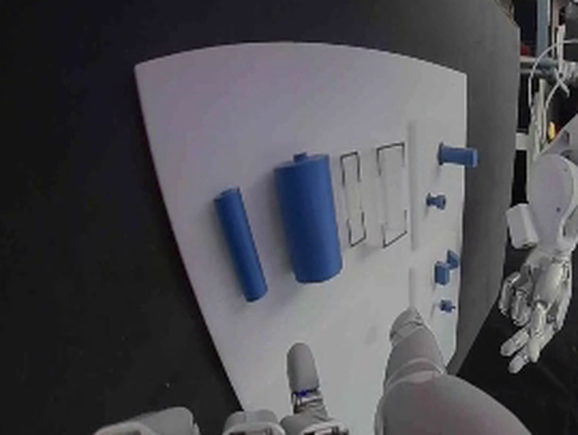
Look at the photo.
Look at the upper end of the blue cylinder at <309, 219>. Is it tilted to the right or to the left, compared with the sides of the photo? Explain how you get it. Ends: upper <300, 154>; lower <319, 282>
Result: Left
